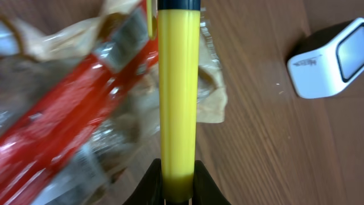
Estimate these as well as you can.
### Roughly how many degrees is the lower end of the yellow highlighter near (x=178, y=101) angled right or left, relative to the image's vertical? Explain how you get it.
Ends: lower (x=179, y=202); upper (x=177, y=0)
Result: 0 deg

